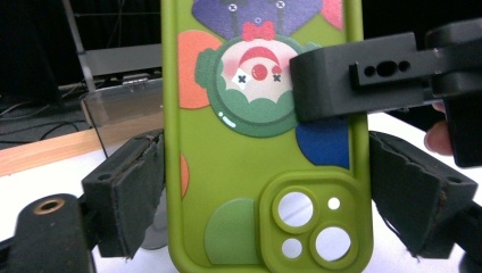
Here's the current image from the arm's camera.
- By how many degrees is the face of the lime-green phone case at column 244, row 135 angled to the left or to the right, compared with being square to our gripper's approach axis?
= left by 1 degree
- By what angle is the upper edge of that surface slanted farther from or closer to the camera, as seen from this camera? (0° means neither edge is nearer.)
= farther by 6 degrees
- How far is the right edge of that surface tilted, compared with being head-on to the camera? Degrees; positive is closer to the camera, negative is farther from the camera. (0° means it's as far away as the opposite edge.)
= 0
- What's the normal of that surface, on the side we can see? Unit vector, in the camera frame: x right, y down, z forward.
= (-0.01, -0.11, -0.99)
